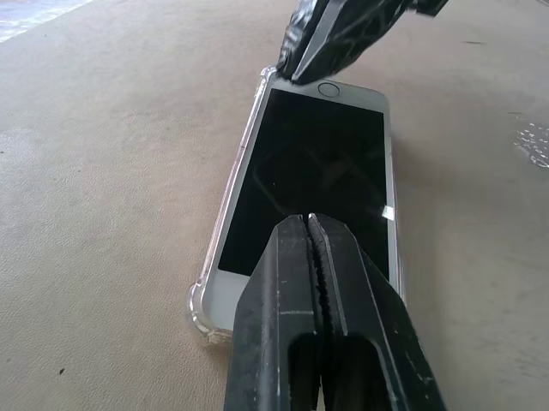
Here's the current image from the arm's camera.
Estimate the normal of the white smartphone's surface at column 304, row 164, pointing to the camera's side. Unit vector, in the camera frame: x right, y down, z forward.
x=0.19, y=-0.55, z=-0.81
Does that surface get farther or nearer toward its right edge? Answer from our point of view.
farther
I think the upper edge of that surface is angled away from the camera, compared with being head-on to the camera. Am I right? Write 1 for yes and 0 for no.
1
